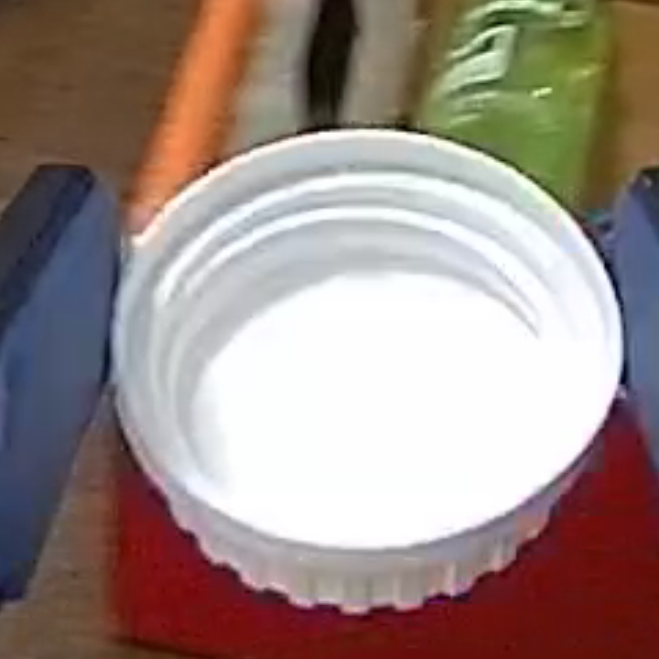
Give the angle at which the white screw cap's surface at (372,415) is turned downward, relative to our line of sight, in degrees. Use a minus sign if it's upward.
-30

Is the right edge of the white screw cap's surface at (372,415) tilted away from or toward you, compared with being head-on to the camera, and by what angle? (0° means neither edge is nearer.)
4 degrees toward.

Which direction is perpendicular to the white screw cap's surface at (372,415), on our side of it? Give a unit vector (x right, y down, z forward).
(-0.07, -0.53, -0.84)

